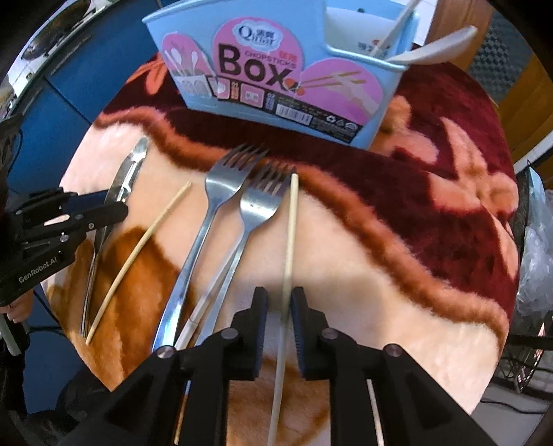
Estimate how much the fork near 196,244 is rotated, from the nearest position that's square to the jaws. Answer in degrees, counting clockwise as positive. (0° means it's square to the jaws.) 24
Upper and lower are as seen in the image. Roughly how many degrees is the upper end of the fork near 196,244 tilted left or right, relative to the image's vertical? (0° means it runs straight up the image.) Right by 22°.
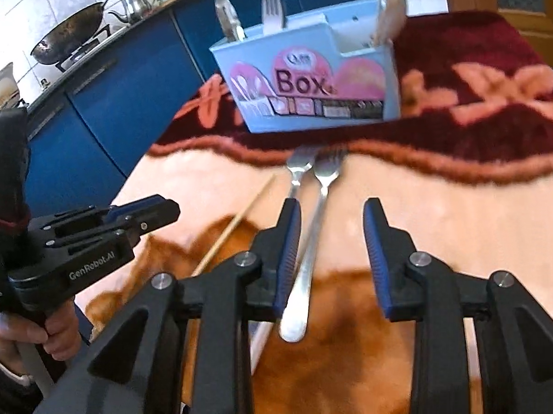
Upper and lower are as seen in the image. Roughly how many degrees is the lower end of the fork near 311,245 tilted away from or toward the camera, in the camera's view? Toward by 26°.
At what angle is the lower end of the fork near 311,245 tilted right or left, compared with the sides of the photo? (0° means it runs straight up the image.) Left by 12°.
